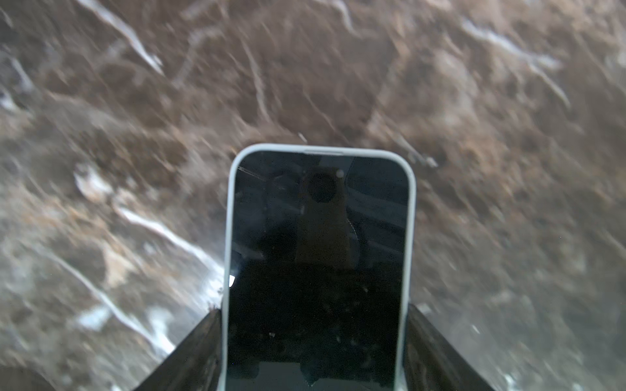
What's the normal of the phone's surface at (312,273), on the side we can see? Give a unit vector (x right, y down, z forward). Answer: [0.00, -0.04, -1.00]
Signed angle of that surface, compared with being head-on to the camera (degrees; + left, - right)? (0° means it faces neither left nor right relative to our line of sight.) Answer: 0
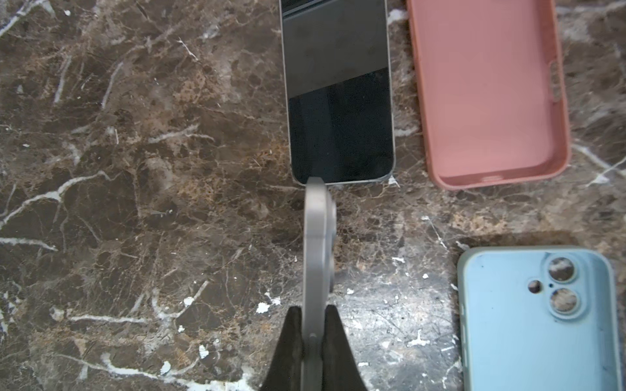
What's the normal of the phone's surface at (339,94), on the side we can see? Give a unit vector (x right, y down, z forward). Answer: [-0.17, 0.02, -0.99]
